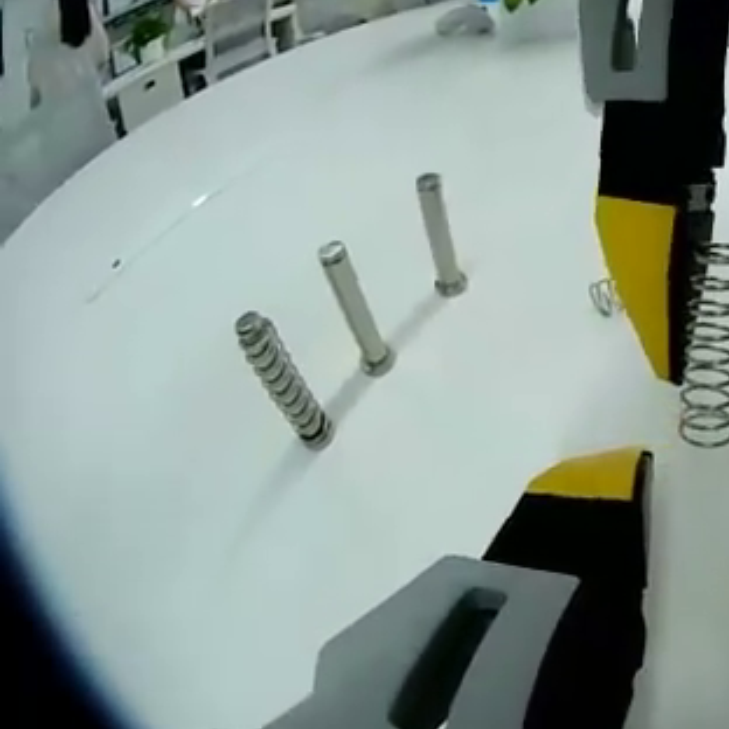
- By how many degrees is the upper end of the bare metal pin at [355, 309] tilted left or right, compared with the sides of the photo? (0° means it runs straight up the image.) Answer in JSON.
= {"direction": "left", "degrees": 23}
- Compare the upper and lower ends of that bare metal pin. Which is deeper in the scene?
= lower
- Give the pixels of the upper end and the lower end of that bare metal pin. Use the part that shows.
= [330, 243] and [385, 373]
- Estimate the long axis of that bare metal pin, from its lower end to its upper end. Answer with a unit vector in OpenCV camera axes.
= [-0.36, -0.66, -0.66]
